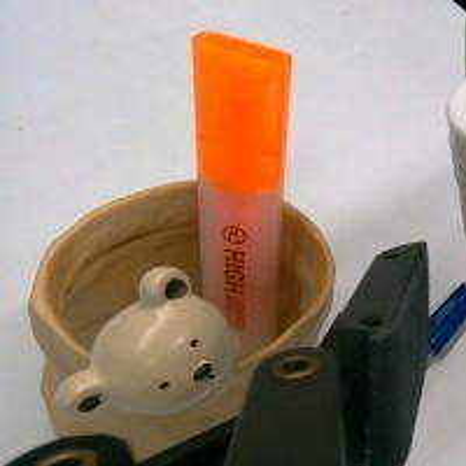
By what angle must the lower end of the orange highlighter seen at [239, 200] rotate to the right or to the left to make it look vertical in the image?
0°
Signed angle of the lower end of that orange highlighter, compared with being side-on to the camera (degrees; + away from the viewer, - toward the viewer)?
35
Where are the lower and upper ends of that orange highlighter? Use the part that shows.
[241, 353] and [238, 37]
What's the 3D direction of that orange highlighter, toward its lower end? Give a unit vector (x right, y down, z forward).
x=0.00, y=0.81, z=0.58
